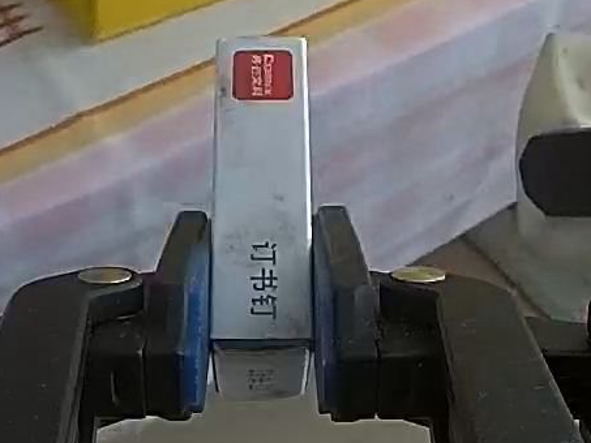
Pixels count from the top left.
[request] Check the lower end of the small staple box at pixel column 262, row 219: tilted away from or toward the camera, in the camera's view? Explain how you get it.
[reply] Ends: lower column 257, row 401; upper column 267, row 36
Axis, upper to lower (right, down, forward): x=0.00, y=0.85, z=-0.52
Result: Toward
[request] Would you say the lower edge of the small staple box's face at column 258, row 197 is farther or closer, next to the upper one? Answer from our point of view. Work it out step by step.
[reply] Normal (right, down, forward): x=0.07, y=-0.53, z=-0.85
Result: Closer
